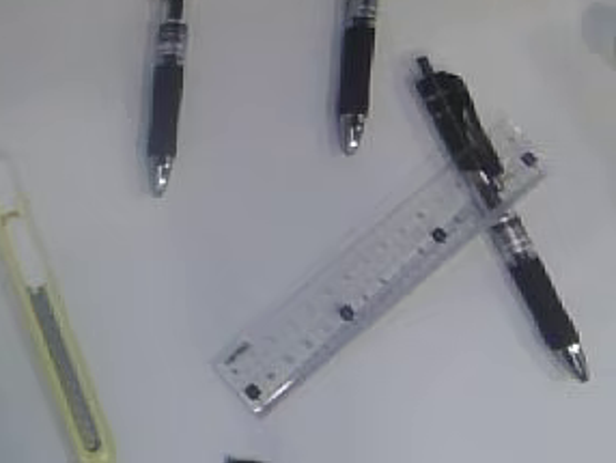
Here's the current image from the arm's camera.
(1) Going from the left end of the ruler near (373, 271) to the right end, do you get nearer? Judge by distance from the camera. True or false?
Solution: False
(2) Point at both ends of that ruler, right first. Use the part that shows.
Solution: (524, 136) and (236, 394)
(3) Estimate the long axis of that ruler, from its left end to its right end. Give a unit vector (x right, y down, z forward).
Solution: [0.66, -0.62, 0.42]
